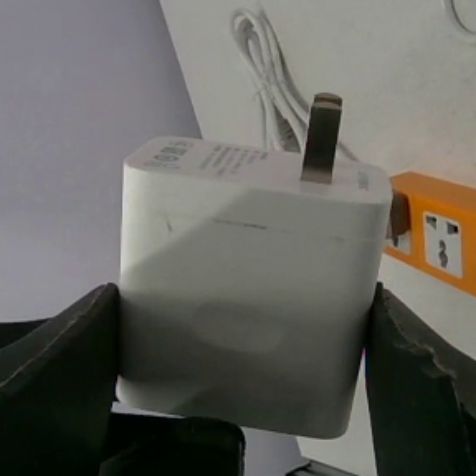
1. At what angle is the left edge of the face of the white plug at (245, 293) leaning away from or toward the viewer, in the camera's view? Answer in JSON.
{"direction": "away", "degrees": 10}
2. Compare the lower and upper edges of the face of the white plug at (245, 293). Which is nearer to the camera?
the upper edge
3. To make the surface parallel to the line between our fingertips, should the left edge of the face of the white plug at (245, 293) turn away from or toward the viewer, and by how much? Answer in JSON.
{"turn": "toward", "degrees": 7}
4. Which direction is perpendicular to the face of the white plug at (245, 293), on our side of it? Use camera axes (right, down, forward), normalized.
[-0.17, 0.33, -0.93]
